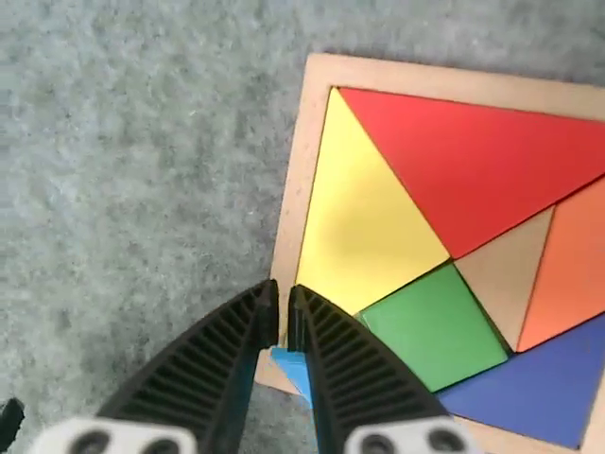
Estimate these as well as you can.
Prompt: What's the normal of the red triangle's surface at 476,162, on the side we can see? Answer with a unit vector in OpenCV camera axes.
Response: x=-0.30, y=0.10, z=-0.95

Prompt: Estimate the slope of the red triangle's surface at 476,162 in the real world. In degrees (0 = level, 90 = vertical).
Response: 1 deg.

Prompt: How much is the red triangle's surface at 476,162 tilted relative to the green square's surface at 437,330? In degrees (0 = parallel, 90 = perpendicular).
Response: 1 deg.

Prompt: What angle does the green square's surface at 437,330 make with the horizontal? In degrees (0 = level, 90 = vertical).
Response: 2 deg.

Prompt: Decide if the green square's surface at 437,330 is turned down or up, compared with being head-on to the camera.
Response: Down.

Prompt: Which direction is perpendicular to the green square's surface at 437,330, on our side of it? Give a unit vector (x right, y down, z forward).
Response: x=-0.28, y=0.09, z=-0.95

